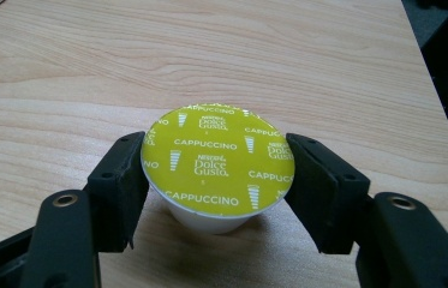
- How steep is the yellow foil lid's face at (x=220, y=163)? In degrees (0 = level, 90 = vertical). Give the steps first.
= Normal (right, down, forward): (0.16, -0.69, -0.71)
Up: (0.17, -0.56, -0.81)
Result: 10°
